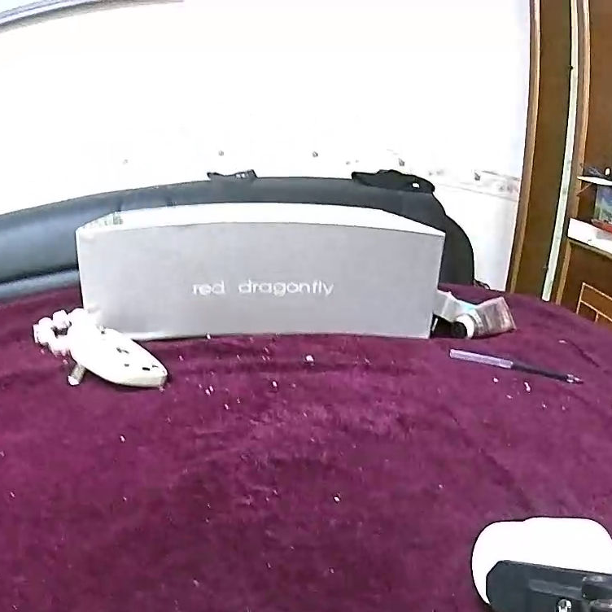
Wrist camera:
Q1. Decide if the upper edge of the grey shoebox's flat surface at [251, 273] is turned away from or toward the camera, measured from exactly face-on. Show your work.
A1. Normal (right, down, forward): [0.16, 0.30, -0.94]
Result: Toward

